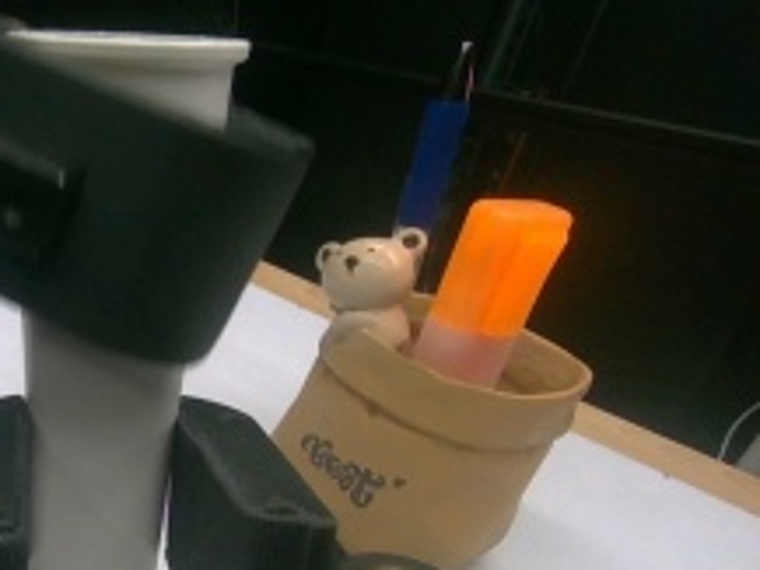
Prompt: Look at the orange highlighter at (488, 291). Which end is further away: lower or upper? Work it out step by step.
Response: Ends: lower (451, 377); upper (527, 199)
Axis, upper to lower (right, down, forward): [-0.26, 0.91, 0.33]
Result: lower

